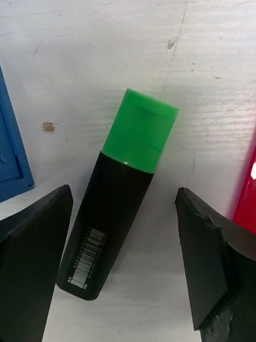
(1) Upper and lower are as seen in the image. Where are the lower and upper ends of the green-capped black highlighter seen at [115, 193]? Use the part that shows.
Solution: [71, 294] and [156, 99]
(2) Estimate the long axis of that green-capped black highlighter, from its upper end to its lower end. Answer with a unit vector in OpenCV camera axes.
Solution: (-0.39, 0.89, 0.21)
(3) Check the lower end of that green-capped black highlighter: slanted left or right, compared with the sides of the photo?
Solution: Left
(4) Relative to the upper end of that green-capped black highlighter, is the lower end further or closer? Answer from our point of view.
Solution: Further
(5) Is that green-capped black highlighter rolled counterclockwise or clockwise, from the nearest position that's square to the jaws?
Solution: Clockwise
